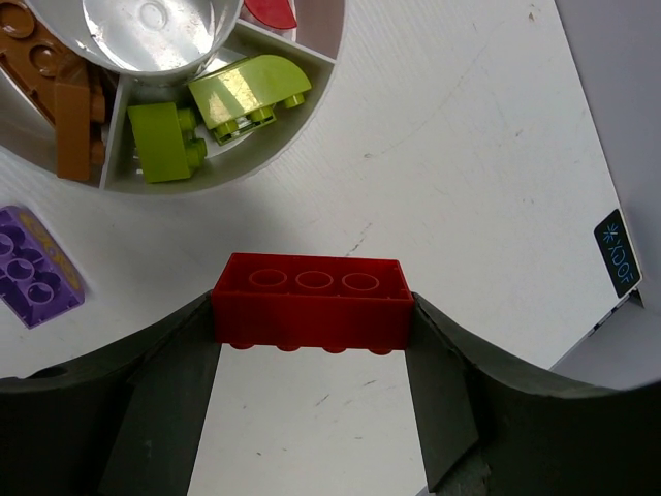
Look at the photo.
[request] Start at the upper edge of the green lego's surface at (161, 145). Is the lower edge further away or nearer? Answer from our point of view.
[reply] Further away.
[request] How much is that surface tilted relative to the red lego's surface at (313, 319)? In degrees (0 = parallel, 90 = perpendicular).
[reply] 18 deg.
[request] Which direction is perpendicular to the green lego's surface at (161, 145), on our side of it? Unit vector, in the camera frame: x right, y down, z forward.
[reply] [0.32, 0.39, -0.86]
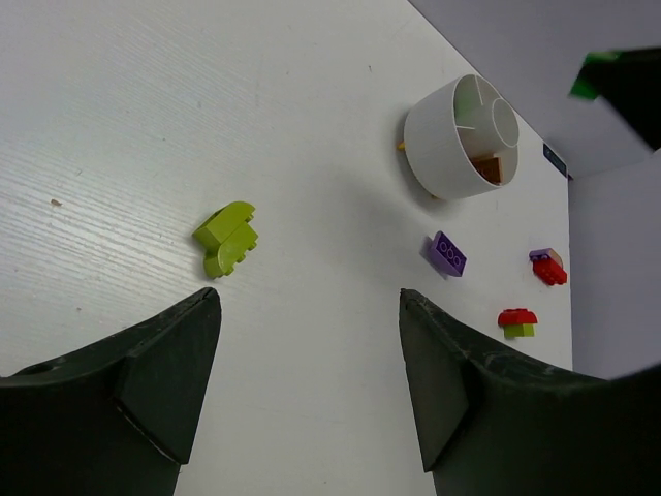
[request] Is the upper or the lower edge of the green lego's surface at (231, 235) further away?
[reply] Upper.
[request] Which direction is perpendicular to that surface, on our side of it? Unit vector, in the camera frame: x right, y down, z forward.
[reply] [0.61, -0.15, -0.77]
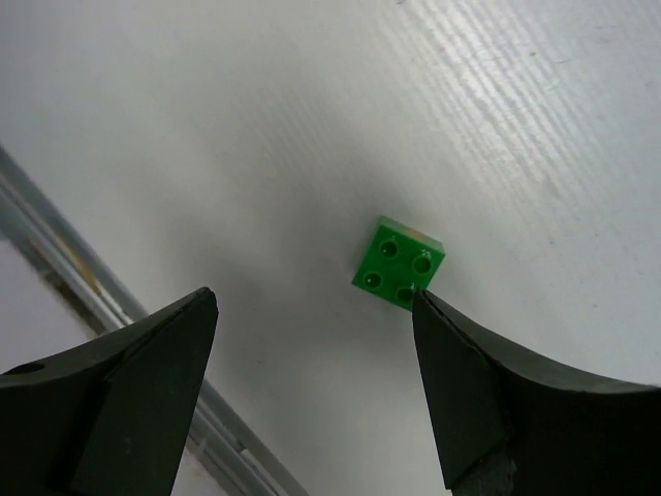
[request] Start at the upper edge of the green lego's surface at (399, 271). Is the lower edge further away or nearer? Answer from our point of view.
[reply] Further away.
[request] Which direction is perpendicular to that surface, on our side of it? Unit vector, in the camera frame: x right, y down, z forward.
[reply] [-0.16, 0.23, -0.96]
